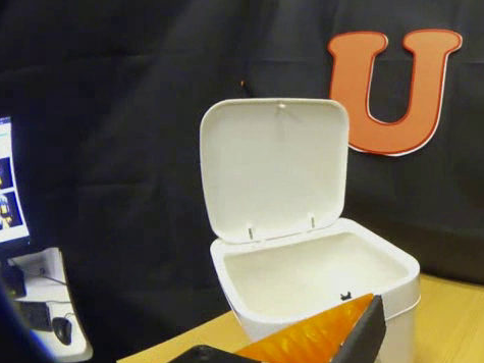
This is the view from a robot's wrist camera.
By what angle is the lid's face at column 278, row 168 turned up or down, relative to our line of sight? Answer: down by 17 degrees
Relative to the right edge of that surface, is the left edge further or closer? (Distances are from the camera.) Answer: closer
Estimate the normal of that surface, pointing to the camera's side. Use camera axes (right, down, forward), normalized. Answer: (0.24, 0.30, -0.92)
